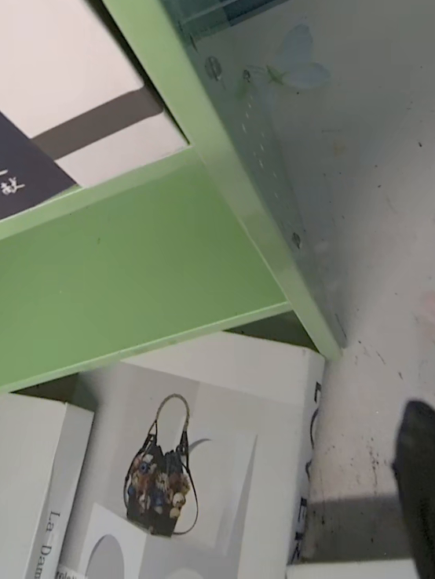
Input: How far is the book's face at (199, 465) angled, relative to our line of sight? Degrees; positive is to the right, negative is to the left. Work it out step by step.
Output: Normal (right, down, forward): (-0.32, -0.32, -0.89)
Result: -21
